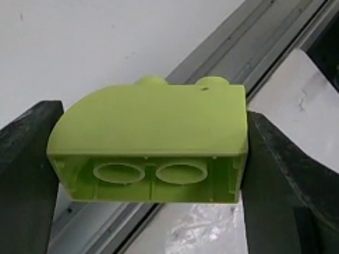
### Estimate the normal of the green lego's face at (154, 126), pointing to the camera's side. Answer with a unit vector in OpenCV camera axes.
x=-0.05, y=-0.43, z=-0.90

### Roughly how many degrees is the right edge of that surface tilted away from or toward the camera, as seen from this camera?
5° toward the camera.

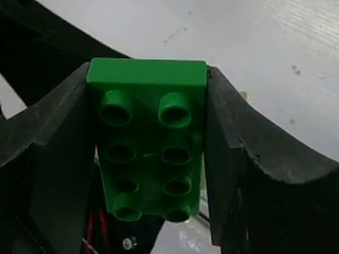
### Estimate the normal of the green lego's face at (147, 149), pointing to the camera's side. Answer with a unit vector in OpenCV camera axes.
x=-0.06, y=0.70, z=-0.71

